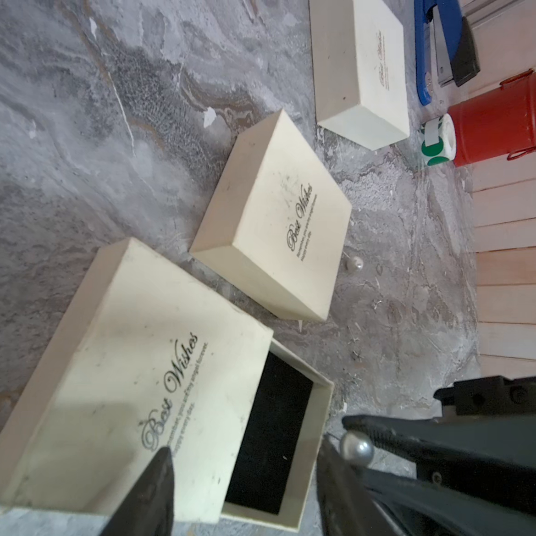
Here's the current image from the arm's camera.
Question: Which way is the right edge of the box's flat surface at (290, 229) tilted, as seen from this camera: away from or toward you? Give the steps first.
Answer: Normal (right, down, forward): (0.72, -0.07, -0.69)
Result: away

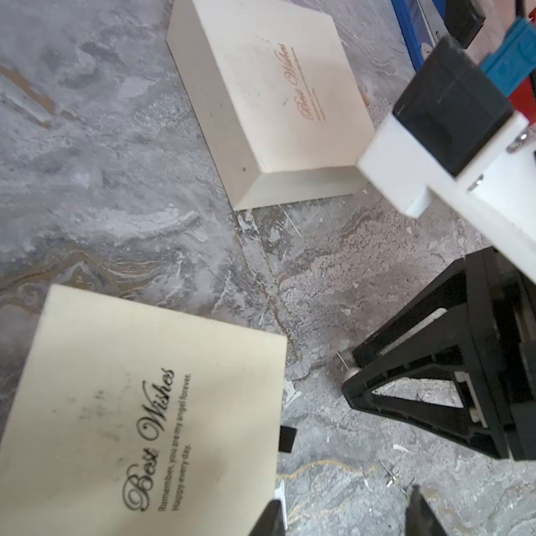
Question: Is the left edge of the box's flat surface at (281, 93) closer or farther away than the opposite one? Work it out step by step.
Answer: Normal (right, down, forward): (0.40, -0.33, -0.85)
Result: closer

